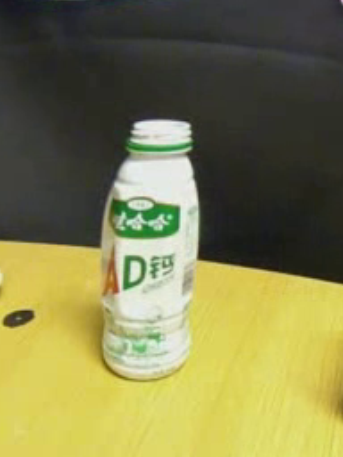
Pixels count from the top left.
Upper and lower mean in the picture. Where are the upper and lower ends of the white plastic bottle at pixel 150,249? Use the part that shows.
162,120 and 148,379
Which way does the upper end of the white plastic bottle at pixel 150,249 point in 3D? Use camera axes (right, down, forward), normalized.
[0.04, -0.97, -0.24]
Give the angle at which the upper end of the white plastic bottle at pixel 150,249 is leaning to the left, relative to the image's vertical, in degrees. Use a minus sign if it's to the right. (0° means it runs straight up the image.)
-3
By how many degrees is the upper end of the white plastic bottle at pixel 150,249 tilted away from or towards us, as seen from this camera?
17° towards us.
